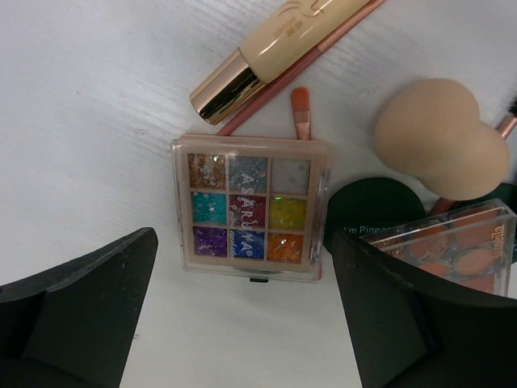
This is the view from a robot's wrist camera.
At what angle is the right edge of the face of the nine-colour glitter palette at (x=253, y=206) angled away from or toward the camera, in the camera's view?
toward by 5°

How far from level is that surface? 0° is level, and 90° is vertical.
2°

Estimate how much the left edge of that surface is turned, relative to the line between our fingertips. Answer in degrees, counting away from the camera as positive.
4

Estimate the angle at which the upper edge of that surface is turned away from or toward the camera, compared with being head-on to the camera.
toward by 26°

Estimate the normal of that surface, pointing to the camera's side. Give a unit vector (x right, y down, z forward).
[-0.06, 0.41, -0.91]

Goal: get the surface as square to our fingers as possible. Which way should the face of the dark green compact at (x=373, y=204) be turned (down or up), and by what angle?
turn it down by 36°

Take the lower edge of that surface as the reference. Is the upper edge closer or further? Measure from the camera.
closer

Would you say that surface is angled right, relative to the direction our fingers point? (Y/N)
N

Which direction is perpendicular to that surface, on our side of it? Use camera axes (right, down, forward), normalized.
[-0.14, 0.22, -0.96]

